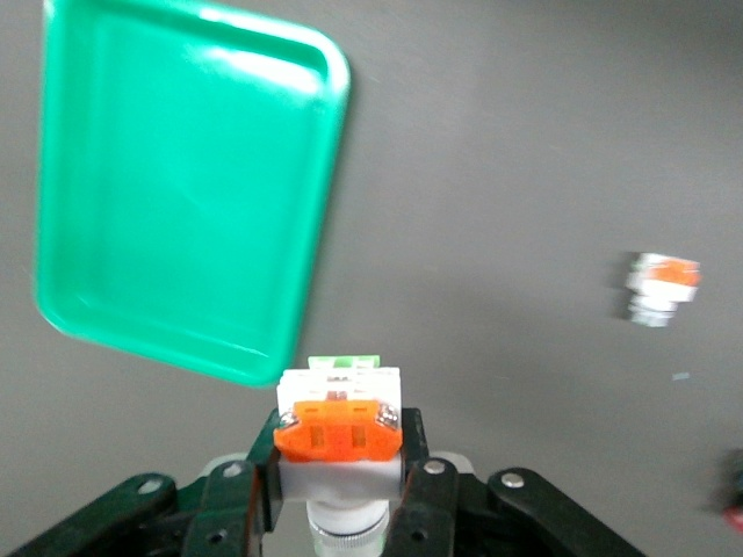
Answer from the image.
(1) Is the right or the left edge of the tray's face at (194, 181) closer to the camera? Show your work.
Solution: Normal (right, down, forward): x=-0.11, y=0.24, z=-0.97
Result: The right edge
